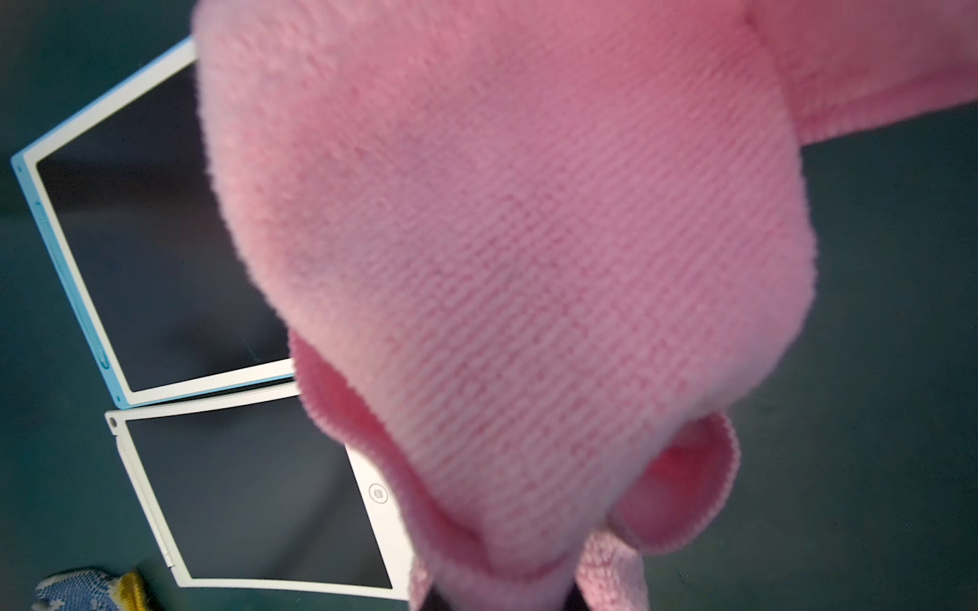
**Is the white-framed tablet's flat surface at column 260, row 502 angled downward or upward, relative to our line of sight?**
Down

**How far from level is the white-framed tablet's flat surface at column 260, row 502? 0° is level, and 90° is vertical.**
0°

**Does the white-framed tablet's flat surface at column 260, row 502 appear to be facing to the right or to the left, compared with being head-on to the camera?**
Left

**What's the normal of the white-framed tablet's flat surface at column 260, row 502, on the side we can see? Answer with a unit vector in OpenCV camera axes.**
x=-0.24, y=0.22, z=-0.95

